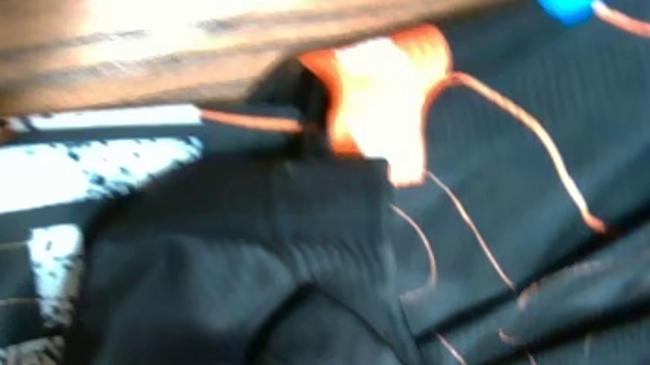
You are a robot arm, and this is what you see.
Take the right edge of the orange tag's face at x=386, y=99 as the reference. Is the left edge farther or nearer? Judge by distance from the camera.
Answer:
nearer
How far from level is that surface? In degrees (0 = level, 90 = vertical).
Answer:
16 degrees
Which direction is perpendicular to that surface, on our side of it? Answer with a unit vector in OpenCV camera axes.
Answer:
x=0.53, y=0.13, z=-0.84
